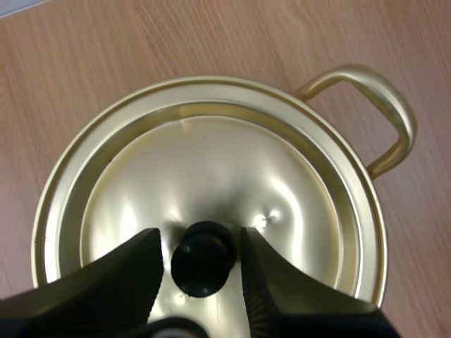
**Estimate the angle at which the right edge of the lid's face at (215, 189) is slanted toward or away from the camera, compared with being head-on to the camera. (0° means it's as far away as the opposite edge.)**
Toward the camera by 6°

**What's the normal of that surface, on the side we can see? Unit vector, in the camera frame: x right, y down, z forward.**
x=-0.07, y=0.00, z=-1.00

